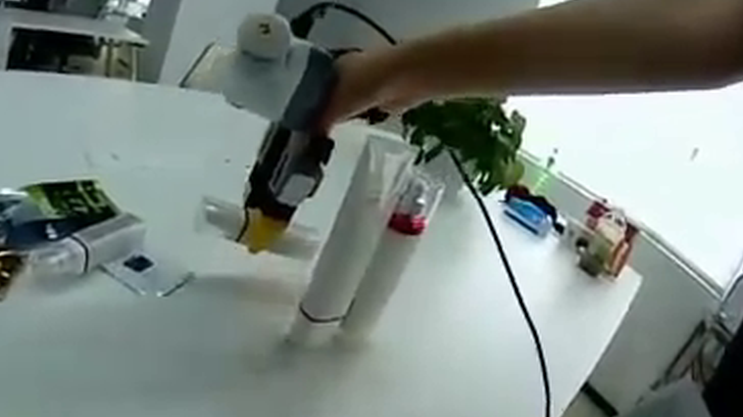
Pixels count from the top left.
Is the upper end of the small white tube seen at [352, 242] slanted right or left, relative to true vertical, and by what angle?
1° left
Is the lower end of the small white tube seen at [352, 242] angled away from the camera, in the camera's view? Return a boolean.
true
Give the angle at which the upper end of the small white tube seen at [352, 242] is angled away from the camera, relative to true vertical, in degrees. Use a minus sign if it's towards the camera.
2
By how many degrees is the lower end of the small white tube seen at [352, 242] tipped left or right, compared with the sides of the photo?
24° left
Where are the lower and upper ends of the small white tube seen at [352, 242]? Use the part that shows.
[304, 346] and [396, 137]
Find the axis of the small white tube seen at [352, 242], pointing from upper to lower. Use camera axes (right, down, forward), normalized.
(-0.39, 0.88, 0.27)
